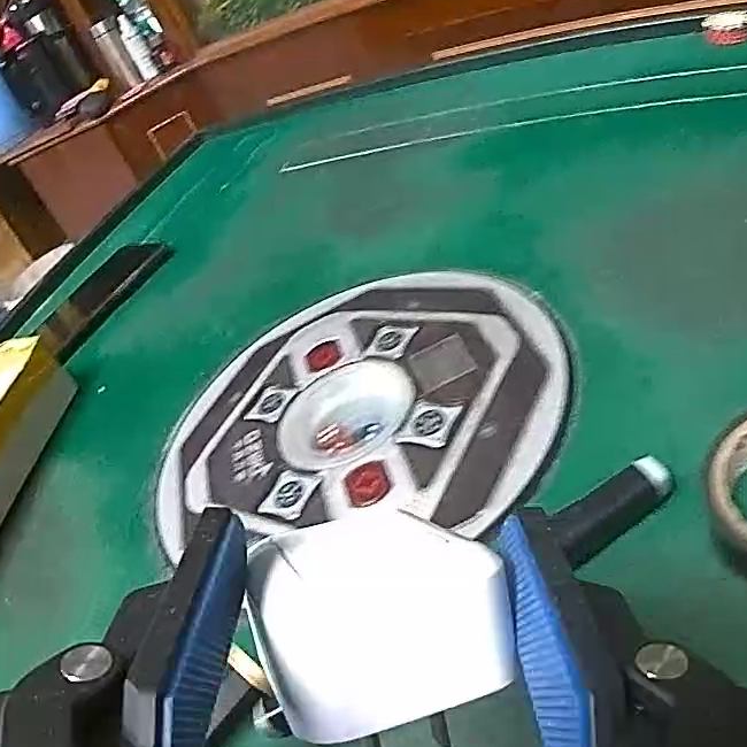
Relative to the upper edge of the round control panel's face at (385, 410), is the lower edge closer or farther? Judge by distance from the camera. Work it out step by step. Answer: Normal (right, down, forward): x=-0.39, y=-0.70, z=-0.59
Result: closer
